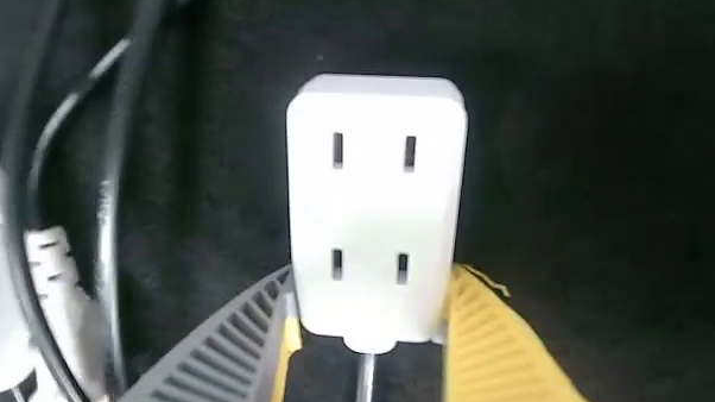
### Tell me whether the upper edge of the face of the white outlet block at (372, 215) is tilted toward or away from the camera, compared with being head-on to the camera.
Toward.

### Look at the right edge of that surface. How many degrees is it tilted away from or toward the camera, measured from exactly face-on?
Toward by 5°.

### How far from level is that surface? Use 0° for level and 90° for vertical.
5°.

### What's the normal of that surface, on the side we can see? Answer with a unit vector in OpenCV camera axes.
[-0.11, 0.45, -0.89]

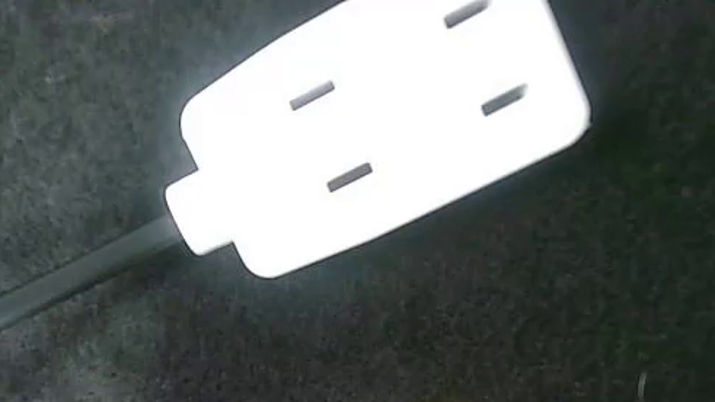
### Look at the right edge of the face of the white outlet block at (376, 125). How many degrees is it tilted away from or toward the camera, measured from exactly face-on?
Away by 4°.

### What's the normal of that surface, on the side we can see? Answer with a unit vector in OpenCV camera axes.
[0.05, 0.05, -1.00]

